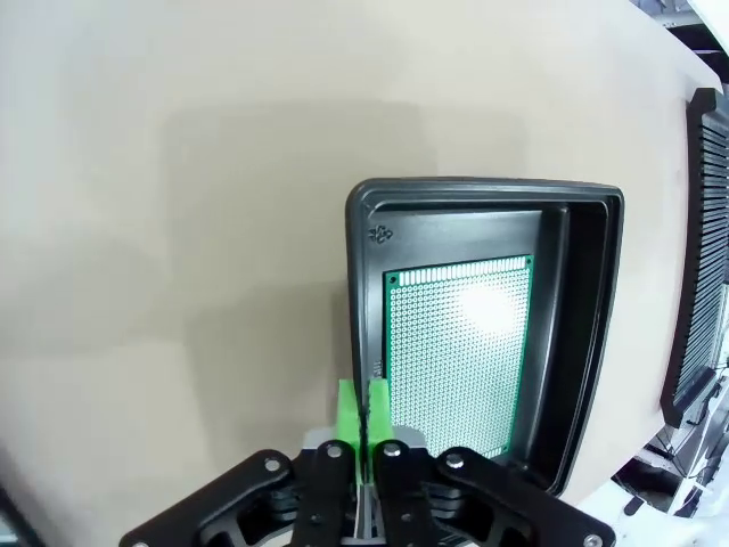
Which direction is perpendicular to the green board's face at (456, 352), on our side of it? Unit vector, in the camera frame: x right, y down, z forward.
x=0.32, y=0.25, z=-0.91
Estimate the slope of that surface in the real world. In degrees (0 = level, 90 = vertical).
8 degrees
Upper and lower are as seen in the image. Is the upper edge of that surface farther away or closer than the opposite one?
closer
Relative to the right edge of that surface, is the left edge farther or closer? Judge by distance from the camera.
closer
